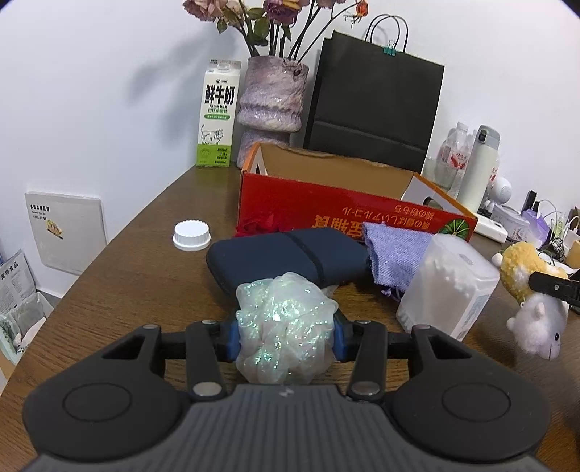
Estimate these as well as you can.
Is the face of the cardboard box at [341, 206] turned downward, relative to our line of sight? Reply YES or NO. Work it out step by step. Normal (right, down, forward): [0.02, 0.52, -0.86]
Result: YES
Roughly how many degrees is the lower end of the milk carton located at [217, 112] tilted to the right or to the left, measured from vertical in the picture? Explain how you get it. Ends: lower [211, 166]; upper [225, 59]
Result: left by 8°
